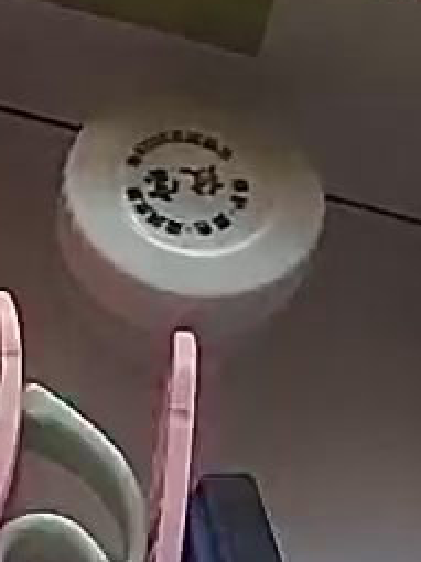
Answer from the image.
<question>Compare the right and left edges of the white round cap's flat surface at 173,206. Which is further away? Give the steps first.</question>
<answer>Normal (right, down, forward): x=0.16, y=-0.52, z=-0.84
Result: Right</answer>
